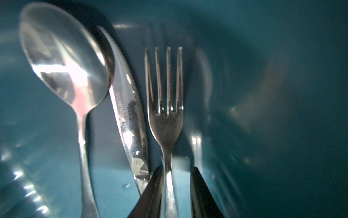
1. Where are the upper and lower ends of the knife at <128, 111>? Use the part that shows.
<112, 26> and <144, 192>
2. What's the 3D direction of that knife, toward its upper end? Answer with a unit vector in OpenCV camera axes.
x=-0.06, y=-0.93, z=-0.36
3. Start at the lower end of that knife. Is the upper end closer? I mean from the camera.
yes
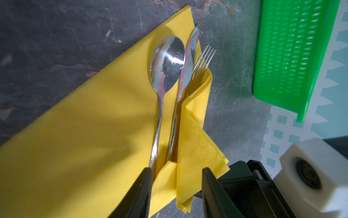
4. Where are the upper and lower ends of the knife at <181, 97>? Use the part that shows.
<196, 24> and <168, 163>
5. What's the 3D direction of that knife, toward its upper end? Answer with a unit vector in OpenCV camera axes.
x=0.21, y=-0.97, z=-0.10
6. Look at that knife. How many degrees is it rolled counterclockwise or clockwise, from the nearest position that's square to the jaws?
clockwise by 13 degrees
